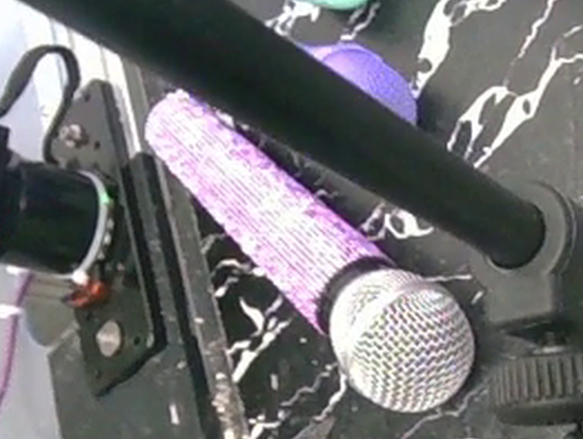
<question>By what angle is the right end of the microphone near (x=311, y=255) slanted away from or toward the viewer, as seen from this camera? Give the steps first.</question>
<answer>Ends: right (x=453, y=395); left (x=159, y=103)
Axis, left to right (right, down, forward): [0.45, 0.44, -0.77]
Result: 51° toward.</answer>
